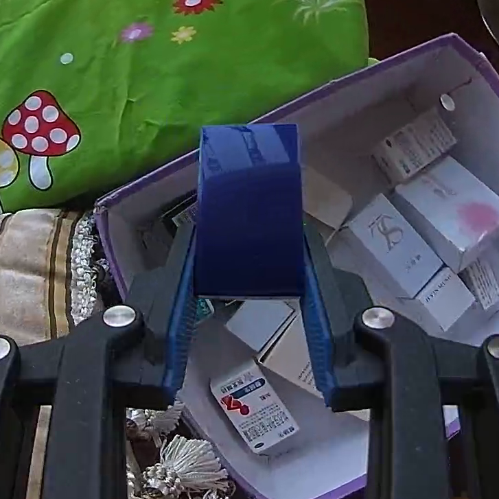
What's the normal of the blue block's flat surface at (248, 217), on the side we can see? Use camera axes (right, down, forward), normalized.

x=-0.05, y=-0.07, z=-1.00

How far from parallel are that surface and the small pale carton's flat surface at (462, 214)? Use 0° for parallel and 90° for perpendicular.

28°.

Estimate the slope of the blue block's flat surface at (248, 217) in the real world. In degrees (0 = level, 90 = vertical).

6°.

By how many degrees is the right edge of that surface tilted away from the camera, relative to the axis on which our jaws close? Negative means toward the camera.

-4

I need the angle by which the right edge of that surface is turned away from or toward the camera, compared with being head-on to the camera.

3° toward the camera.

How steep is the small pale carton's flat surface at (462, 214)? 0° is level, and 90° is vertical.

29°.

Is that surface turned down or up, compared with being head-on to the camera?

Up.

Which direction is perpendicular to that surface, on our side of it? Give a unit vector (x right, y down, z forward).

x=-0.24, y=-0.49, z=-0.84

